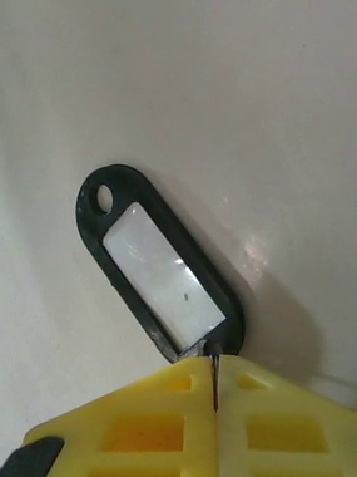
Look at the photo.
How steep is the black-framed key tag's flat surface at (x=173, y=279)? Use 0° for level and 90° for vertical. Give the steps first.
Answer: Normal (right, down, forward): x=-0.55, y=0.22, z=-0.81
Up: x=-0.52, y=0.25, z=-0.82
Result: 3°
